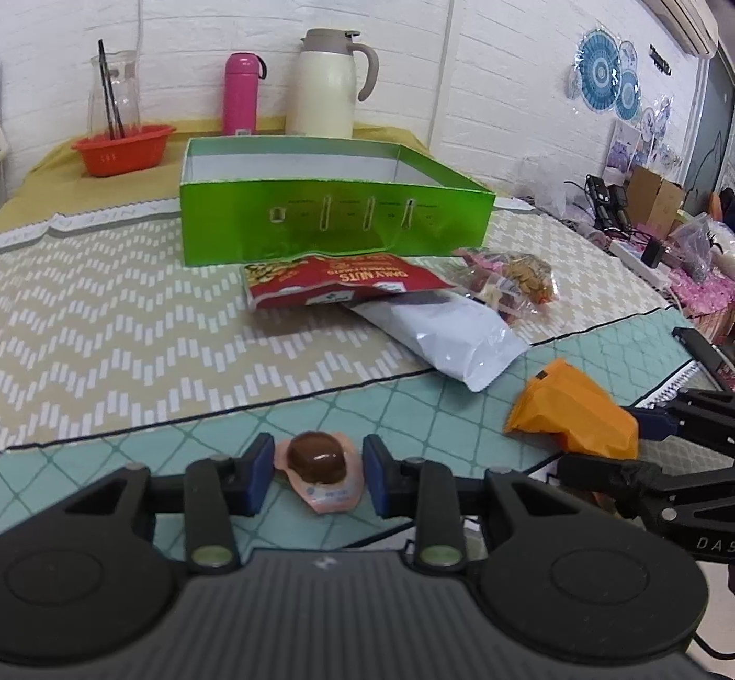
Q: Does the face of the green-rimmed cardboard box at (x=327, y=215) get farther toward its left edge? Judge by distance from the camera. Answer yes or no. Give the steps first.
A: Normal (right, down, forward): x=0.35, y=0.64, z=-0.68
Result: no
